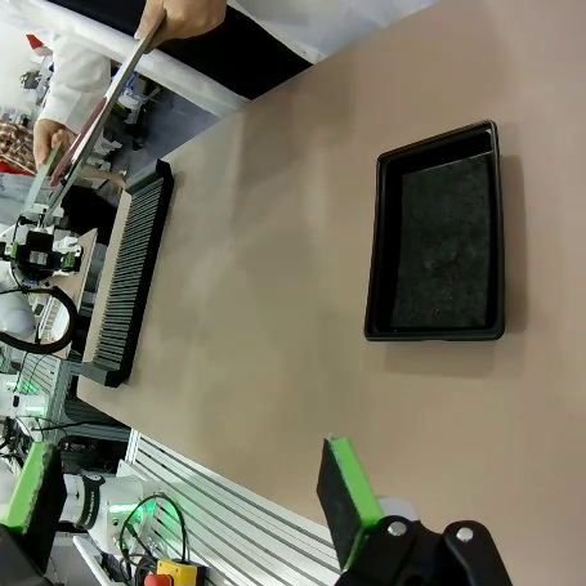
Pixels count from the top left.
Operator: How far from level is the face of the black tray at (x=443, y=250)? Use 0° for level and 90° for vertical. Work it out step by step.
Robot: Normal (right, down, forward): x=-0.71, y=-0.28, z=-0.65
Up: x=-0.72, y=-0.26, z=-0.64
Result: 1°.
